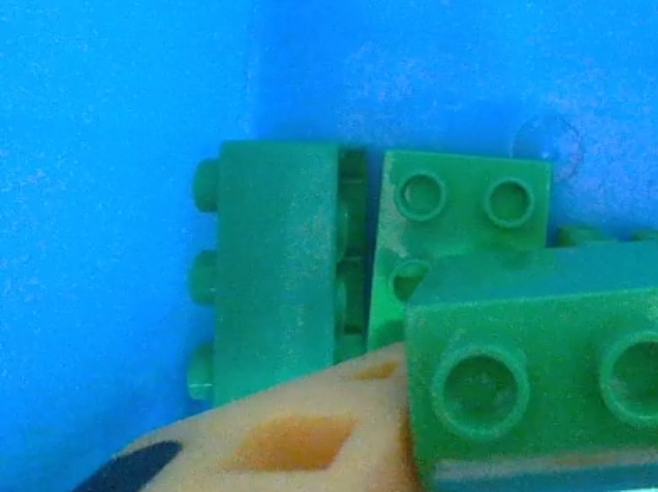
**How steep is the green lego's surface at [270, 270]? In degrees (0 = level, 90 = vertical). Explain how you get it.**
Normal (right, down, forward): (-0.20, 0.12, -0.97)
Up: (-0.21, 0.14, -0.97)
Result: 2°.

